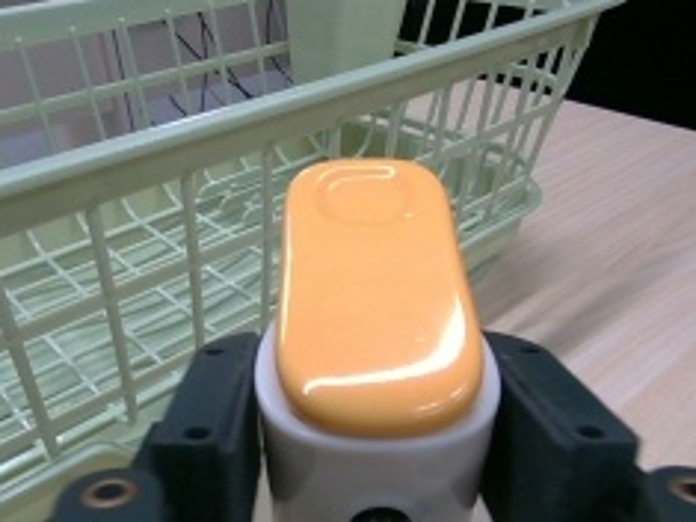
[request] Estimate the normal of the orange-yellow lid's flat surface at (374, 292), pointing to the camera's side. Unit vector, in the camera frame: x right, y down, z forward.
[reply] x=0.02, y=-0.76, z=-0.65
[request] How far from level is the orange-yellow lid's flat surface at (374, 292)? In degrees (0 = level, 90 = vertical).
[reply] 11°
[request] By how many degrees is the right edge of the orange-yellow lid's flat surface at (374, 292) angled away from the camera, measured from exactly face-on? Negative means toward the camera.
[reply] 4
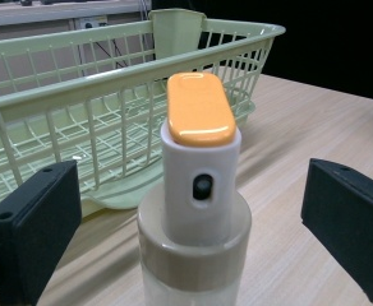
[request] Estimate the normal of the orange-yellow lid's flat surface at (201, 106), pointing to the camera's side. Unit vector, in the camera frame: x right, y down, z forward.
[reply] x=0.02, y=-0.78, z=-0.62
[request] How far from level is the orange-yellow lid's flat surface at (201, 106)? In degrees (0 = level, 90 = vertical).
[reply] 7°
